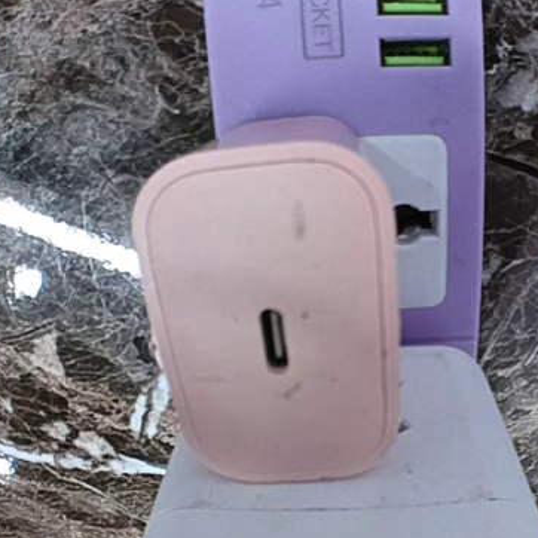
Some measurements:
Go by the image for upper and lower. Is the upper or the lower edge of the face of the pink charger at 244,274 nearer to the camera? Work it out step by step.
Normal (right, down, forward): x=-0.12, y=0.34, z=-0.93
Result: The upper edge
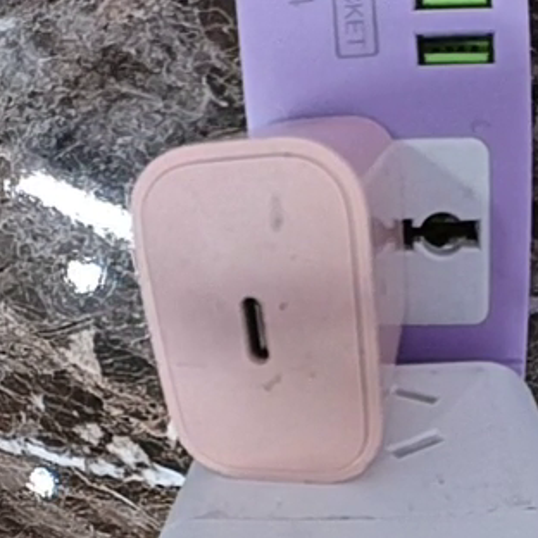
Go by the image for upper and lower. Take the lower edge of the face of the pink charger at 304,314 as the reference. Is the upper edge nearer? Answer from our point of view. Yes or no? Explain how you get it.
Normal (right, down, forward): x=-0.26, y=0.30, z=-0.92
Result: Yes
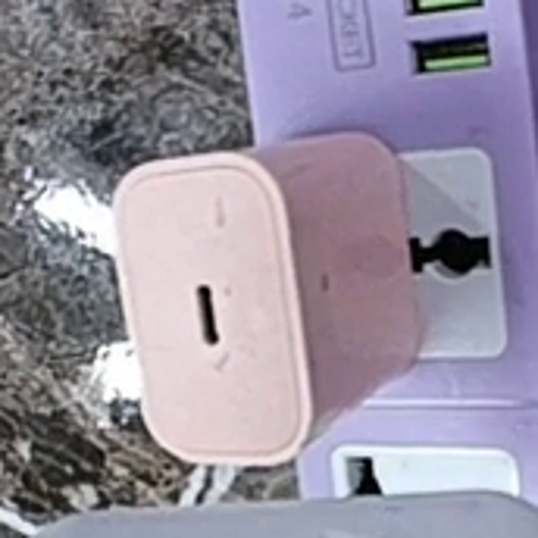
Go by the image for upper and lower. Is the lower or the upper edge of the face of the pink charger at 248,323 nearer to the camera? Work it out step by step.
Normal (right, down, forward): x=-0.45, y=0.18, z=-0.87
Result: The upper edge
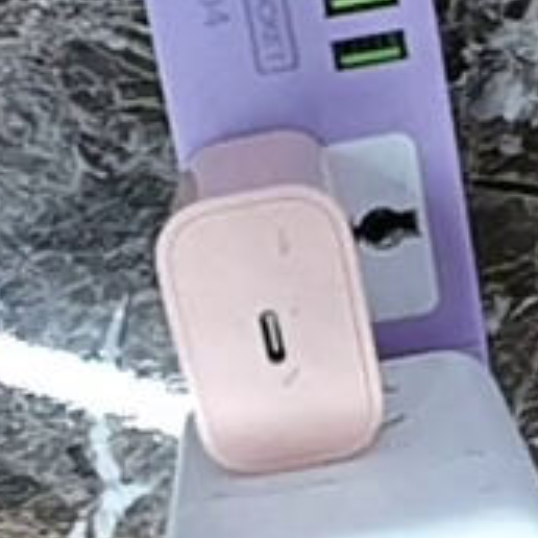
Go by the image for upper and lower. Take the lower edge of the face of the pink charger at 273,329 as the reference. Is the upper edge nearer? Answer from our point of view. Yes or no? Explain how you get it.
Normal (right, down, forward): x=-0.02, y=0.30, z=-0.95
Result: Yes
